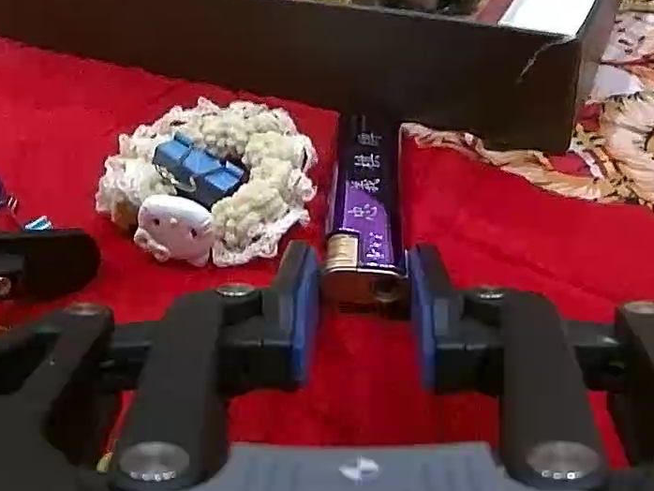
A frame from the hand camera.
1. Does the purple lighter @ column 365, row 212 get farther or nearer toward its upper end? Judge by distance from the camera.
farther
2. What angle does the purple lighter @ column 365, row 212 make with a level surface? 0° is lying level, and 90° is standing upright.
13 degrees
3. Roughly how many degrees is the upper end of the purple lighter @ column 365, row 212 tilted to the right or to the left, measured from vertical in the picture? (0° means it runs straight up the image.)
right by 2 degrees
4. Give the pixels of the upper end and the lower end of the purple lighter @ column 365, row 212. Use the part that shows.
column 368, row 114 and column 363, row 311
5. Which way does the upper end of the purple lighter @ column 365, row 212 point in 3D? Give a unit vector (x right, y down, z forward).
[0.06, -0.54, 0.84]
